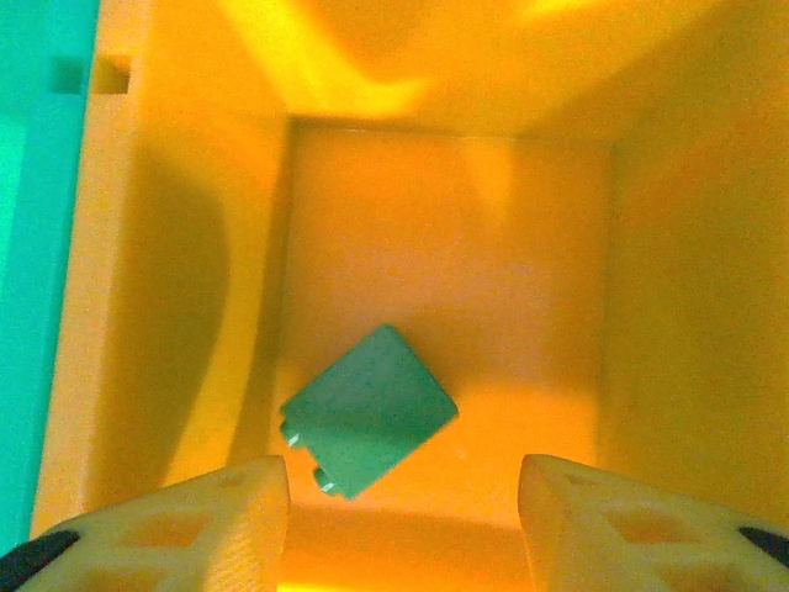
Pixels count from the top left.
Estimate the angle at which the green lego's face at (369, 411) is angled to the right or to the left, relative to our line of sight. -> Left by 8°.
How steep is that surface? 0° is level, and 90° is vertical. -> 1°.
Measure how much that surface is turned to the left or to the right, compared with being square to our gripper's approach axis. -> Left by 4°.
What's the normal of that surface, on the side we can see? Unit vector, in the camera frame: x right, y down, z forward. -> (-0.08, -0.07, -0.99)
